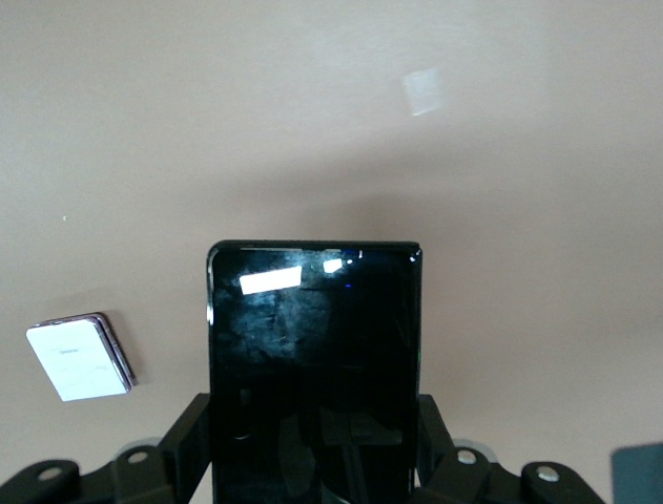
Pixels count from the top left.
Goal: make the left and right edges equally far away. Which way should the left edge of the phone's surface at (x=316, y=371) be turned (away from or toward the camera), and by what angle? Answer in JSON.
{"turn": "toward", "degrees": 4}
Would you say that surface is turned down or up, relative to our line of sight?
down
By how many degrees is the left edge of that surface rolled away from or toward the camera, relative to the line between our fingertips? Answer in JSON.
{"direction": "away", "degrees": 1}
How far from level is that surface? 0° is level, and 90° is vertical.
15°
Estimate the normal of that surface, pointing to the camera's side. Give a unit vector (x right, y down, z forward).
[-0.03, 0.07, -1.00]
